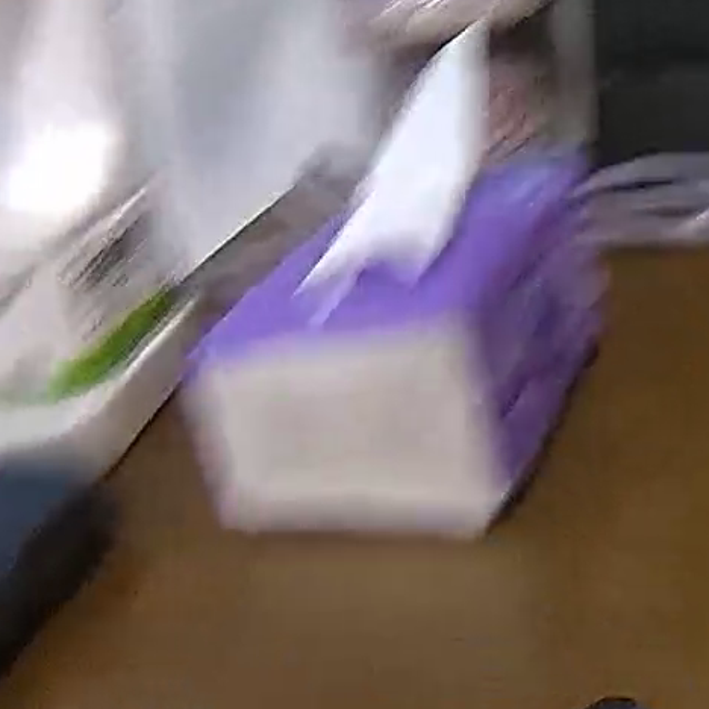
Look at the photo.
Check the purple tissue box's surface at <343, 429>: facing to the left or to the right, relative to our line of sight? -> Left
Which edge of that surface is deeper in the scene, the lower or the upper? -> Lower
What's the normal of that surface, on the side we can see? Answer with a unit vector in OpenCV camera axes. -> (-0.41, 0.45, -0.80)
